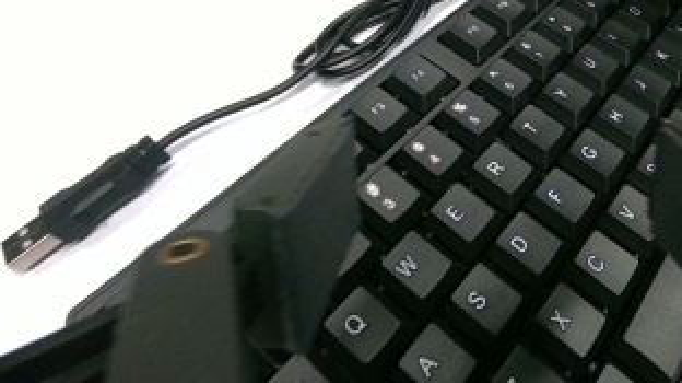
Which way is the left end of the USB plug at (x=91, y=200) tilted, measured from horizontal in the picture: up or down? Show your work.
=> Ends: left (x=8, y=264); right (x=158, y=146)
Result: Down.
